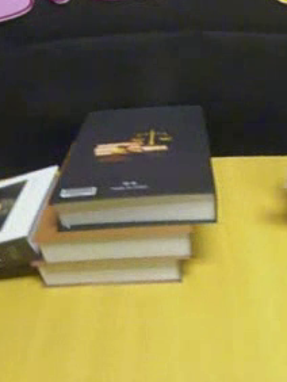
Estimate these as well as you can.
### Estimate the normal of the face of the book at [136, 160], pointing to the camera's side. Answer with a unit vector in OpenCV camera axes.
[-0.12, -0.85, -0.52]

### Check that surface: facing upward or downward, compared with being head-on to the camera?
upward

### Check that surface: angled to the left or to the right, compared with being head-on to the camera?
to the left

